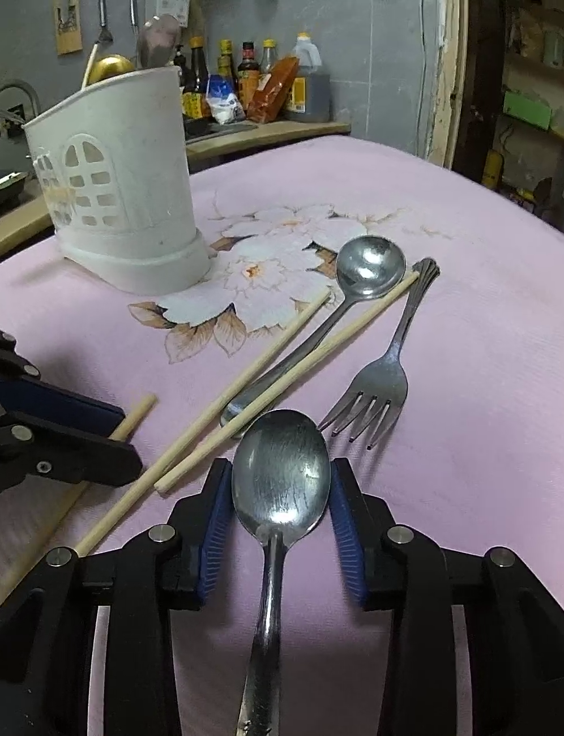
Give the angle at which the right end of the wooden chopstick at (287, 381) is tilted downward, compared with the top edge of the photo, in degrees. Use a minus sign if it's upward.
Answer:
-39
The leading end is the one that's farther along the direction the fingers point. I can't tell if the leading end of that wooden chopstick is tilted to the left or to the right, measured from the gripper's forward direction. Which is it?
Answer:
To the right.
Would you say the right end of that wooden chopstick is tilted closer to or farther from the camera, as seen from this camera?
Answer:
Farther from the camera.
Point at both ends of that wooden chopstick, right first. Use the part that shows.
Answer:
(418, 273) and (155, 488)
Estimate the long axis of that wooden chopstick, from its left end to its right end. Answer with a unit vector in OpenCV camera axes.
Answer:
x=0.68, y=-0.53, z=0.51
